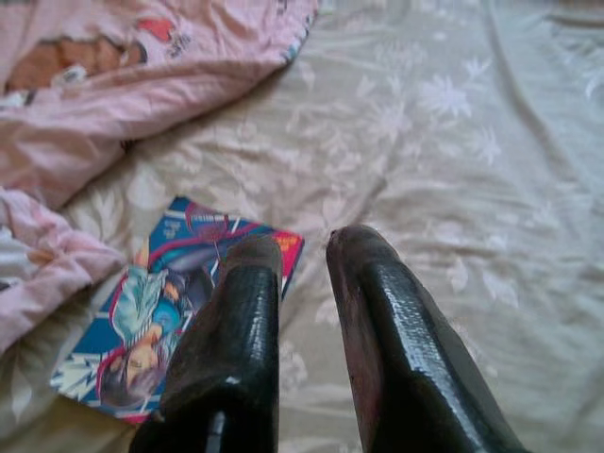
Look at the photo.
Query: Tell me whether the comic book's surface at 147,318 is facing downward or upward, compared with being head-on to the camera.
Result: upward
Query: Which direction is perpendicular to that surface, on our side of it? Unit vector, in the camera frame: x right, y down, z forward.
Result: (0.09, -0.56, -0.83)
